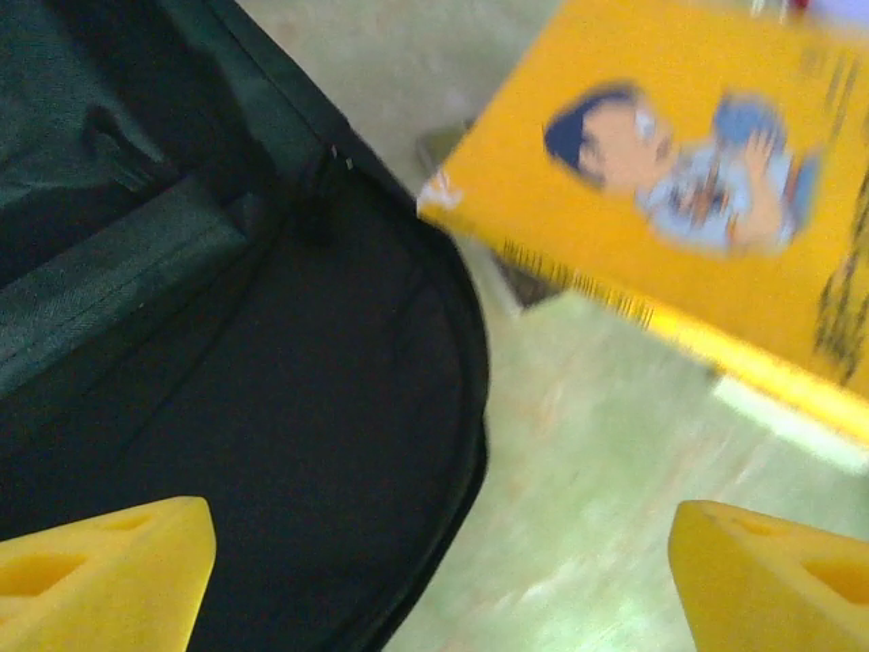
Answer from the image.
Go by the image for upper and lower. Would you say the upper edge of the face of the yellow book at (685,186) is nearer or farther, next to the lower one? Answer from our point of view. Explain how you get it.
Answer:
Normal (right, down, forward): x=-0.05, y=-0.40, z=-0.91
Result: Farther
